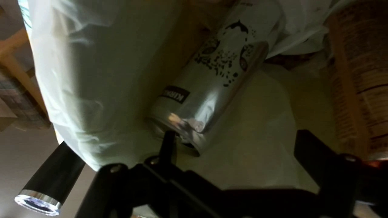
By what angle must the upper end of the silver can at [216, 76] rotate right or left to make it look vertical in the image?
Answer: turn it left by 38°
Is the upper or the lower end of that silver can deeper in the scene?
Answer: upper
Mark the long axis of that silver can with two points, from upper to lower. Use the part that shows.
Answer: [274, 1] and [166, 141]
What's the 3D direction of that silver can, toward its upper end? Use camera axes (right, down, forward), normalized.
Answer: x=0.58, y=-0.76, z=0.29
